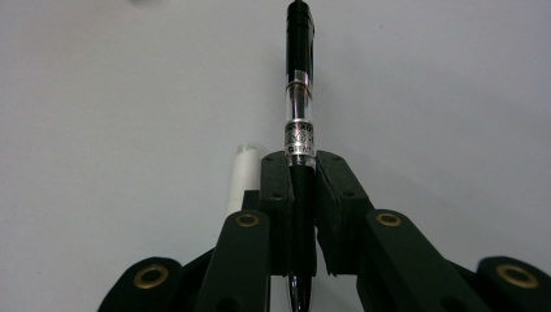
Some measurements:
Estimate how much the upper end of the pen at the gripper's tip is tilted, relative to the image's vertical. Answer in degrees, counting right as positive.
-1
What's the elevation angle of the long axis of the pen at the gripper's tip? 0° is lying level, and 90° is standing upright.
8 degrees.
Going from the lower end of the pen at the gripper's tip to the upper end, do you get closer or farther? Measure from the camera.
Farther.
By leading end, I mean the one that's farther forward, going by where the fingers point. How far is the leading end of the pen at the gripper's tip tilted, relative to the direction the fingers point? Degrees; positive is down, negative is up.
-55
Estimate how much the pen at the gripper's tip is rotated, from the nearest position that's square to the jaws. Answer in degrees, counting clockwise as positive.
0
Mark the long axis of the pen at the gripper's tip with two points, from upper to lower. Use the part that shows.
(297, 0) and (304, 311)
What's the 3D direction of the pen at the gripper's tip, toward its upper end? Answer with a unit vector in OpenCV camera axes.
(0.01, -0.96, 0.29)
